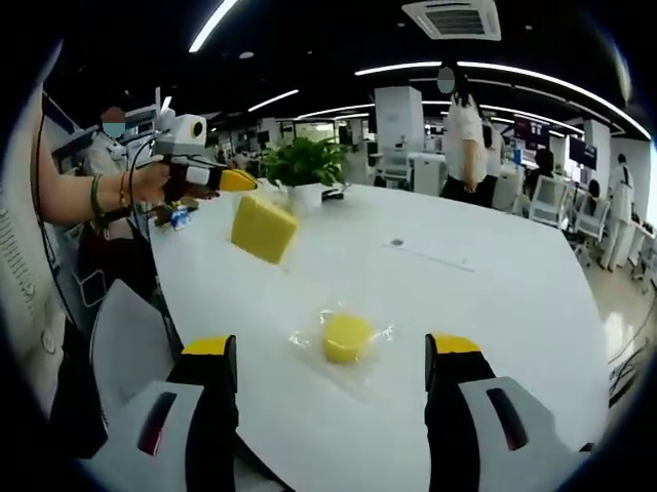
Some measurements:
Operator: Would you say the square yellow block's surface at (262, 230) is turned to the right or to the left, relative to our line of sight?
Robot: left
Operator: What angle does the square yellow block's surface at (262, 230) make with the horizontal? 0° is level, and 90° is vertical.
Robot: 74 degrees
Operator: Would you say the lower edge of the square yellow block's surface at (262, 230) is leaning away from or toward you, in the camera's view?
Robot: away
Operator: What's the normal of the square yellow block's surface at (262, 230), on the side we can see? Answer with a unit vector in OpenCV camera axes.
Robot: x=-0.11, y=0.22, z=-0.97
